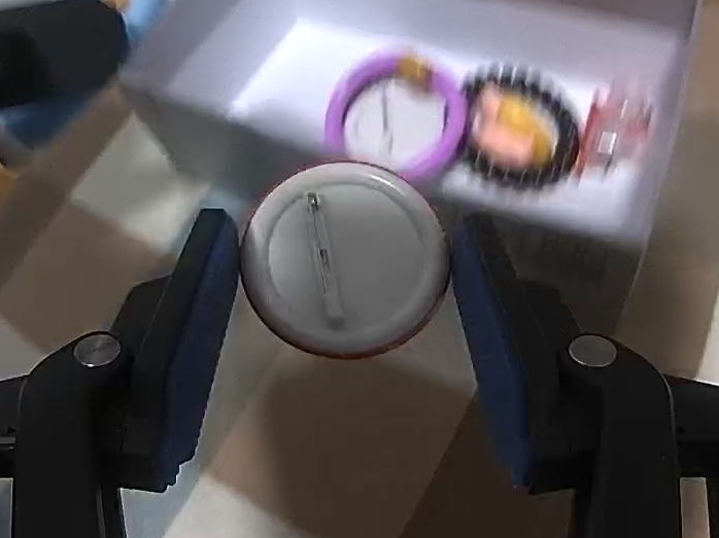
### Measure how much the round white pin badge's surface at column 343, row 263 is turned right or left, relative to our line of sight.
Left by 1°

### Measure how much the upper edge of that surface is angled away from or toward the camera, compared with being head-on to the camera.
Away from the camera by 7°

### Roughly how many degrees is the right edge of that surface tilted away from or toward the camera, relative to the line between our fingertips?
Toward the camera by 1°

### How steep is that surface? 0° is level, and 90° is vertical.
23°

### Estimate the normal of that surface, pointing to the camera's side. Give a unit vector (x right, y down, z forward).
(0.00, -0.11, -0.99)

